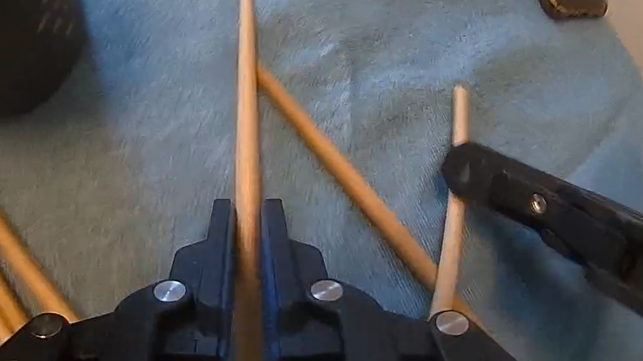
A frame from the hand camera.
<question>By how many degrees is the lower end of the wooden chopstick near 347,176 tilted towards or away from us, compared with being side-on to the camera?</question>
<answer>towards by 1°</answer>
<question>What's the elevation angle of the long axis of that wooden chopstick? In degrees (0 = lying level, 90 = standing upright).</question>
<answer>2°</answer>
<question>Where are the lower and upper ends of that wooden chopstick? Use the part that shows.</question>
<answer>438,285 and 254,68</answer>
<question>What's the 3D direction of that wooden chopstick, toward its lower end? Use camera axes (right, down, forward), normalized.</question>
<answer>(0.64, 0.77, -0.05)</answer>
